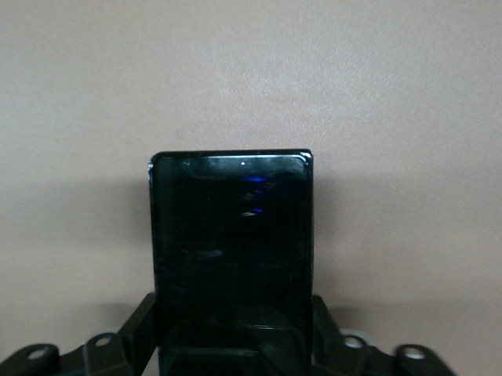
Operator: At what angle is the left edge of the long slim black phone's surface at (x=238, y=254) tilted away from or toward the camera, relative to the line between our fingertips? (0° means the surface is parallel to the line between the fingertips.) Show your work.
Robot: Normal (right, down, forward): (-0.07, 0.08, -0.99)
Line between the fingertips: (1.00, -0.02, -0.01)
Result: away by 4 deg
